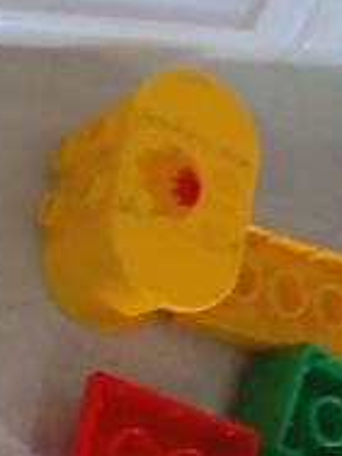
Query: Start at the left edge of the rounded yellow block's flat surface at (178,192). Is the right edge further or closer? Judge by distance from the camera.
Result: further
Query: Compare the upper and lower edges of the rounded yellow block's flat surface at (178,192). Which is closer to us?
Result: lower
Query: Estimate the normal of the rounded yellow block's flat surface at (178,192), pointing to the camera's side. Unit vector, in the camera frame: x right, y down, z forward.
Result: x=0.60, y=-0.26, z=-0.76
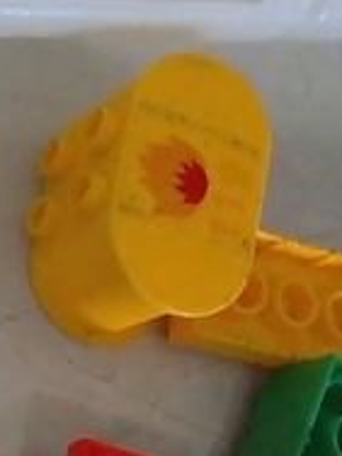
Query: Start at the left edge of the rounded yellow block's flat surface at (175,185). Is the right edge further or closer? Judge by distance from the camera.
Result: further
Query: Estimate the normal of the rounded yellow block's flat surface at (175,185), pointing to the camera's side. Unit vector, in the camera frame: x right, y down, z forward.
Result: x=0.62, y=-0.30, z=-0.73
